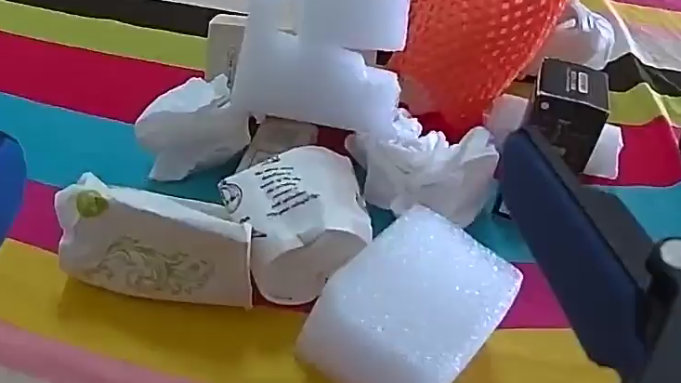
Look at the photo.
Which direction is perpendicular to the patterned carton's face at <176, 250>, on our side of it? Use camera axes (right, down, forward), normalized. (-0.10, 0.53, -0.84)
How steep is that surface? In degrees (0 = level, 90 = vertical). 76 degrees.
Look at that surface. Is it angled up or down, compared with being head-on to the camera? Down.
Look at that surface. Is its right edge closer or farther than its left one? Closer.
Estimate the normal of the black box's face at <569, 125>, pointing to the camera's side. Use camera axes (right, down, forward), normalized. (-0.34, 0.59, -0.73)
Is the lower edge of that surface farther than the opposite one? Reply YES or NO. YES
